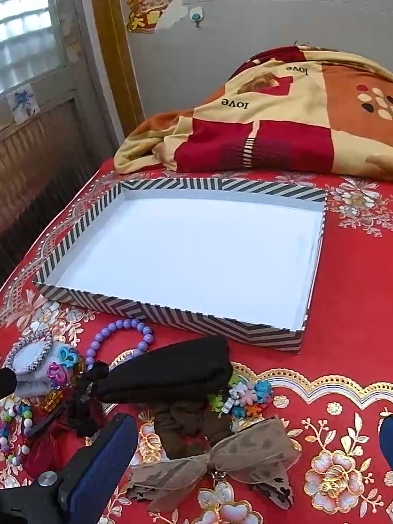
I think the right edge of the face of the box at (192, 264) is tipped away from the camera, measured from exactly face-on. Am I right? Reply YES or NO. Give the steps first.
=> Normal (right, down, forward): [-0.20, -0.71, -0.67]
Result: NO
